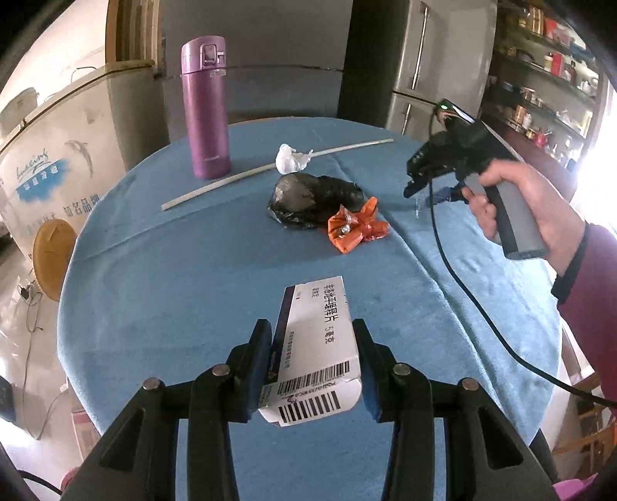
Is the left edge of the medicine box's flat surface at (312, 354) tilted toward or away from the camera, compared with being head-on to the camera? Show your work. Normal (right, down, forward): [-0.26, -0.92, -0.29]
Result: away from the camera
